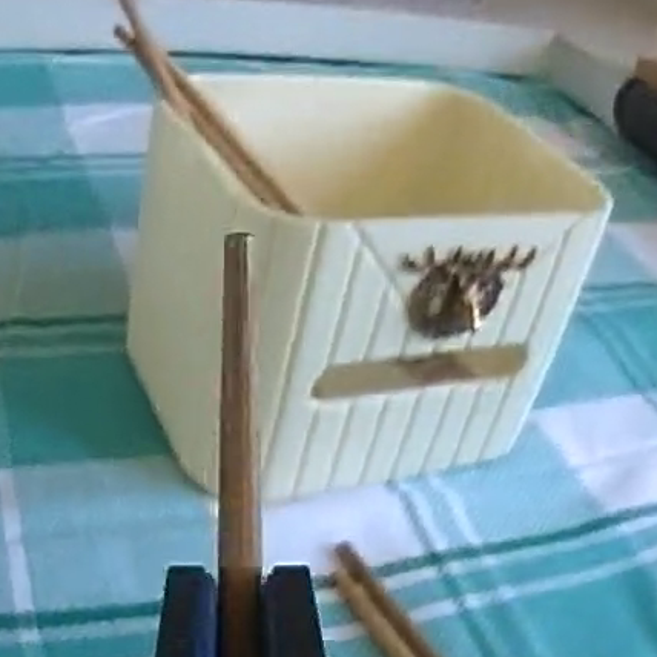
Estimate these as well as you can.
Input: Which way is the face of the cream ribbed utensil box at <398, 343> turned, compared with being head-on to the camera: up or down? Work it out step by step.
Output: Normal (right, down, forward): x=0.42, y=0.58, z=-0.70
Result: down
